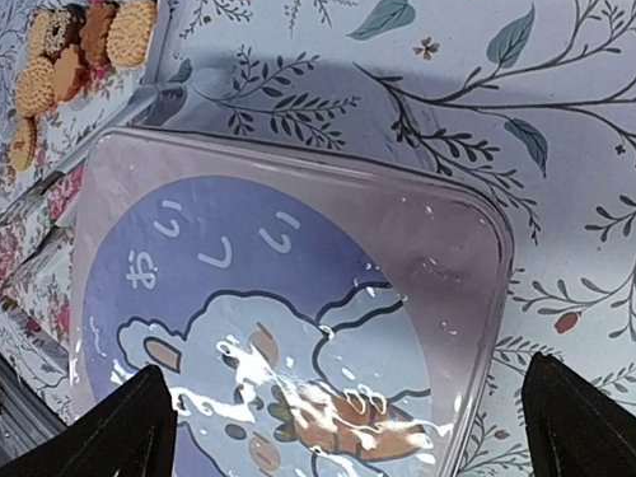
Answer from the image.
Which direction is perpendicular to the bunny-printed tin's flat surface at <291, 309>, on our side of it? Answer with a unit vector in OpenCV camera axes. [-0.38, 0.10, -0.92]
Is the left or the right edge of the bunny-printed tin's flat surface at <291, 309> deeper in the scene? left
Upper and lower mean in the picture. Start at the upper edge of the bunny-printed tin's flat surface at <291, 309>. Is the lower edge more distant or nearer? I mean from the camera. more distant
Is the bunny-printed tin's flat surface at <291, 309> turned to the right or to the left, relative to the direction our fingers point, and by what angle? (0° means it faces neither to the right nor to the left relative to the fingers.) left by 21°
